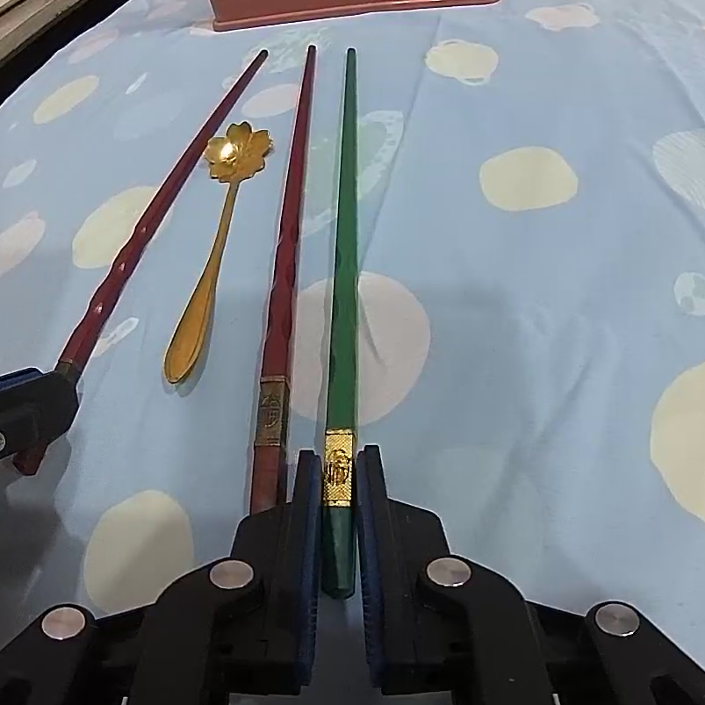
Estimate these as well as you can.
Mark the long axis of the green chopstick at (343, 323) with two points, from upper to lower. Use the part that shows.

(351, 49) and (335, 598)

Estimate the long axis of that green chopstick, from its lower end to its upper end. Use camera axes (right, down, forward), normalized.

x=0.01, y=-0.82, z=0.57

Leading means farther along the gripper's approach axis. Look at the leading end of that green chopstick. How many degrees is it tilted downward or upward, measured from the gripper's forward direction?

38° upward

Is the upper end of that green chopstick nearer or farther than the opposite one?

Farther

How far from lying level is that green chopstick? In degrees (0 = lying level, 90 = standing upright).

1°

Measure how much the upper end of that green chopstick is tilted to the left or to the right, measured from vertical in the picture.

2° to the right

